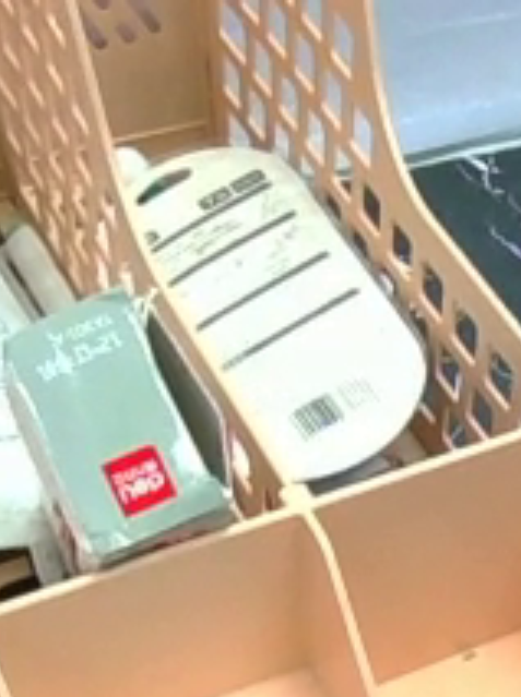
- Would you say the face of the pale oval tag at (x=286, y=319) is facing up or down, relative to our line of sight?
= Up.
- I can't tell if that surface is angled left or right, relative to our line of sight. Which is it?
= Left.
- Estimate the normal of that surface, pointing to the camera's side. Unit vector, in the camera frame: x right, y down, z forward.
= x=-0.36, y=-0.66, z=-0.66
